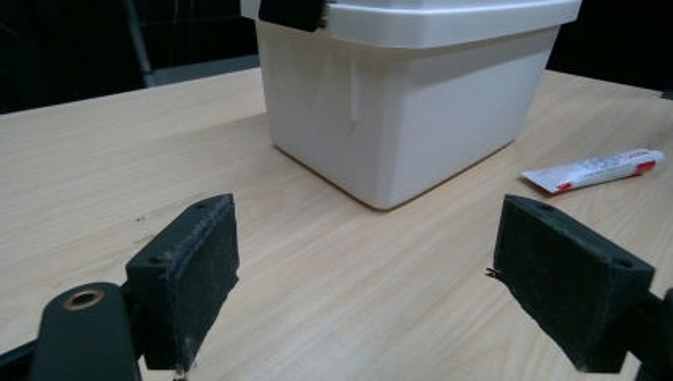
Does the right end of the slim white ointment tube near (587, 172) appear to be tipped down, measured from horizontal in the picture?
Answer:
no
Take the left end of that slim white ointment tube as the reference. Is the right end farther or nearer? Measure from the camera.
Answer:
farther
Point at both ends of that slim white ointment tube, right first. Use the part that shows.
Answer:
(664, 156) and (526, 185)
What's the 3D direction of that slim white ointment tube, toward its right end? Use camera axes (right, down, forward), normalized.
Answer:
x=0.97, y=-0.18, z=0.18
